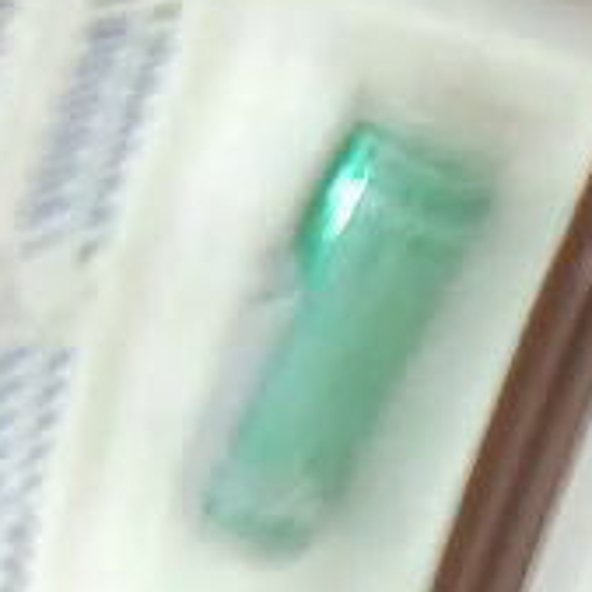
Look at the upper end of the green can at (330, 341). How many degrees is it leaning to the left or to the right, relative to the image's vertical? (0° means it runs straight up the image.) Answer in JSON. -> {"direction": "right", "degrees": 23}
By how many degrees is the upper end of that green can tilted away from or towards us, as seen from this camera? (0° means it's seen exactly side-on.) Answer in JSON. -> {"direction": "towards", "degrees": 16}
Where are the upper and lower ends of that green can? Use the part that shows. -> (424, 137) and (249, 549)
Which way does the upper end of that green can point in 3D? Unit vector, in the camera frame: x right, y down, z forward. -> (0.36, -0.90, -0.24)
